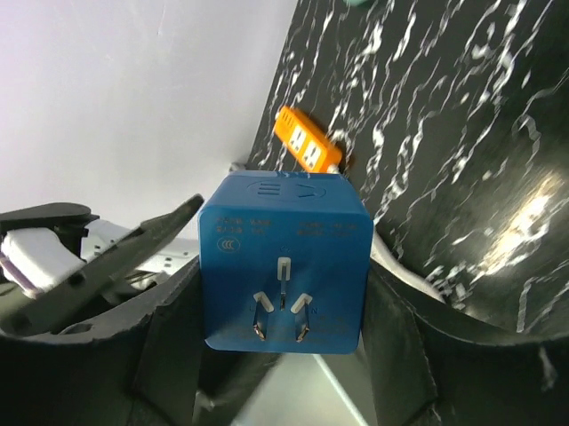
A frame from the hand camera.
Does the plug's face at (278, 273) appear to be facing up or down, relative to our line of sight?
Down.
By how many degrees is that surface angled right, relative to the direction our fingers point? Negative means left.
-2
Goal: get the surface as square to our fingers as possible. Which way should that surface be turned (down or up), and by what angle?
Turn it 33° down.
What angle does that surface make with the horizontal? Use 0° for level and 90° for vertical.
55°.
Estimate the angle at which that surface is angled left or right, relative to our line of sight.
4° left.
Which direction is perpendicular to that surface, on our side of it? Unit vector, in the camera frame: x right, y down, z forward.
[-0.04, 0.28, -0.96]
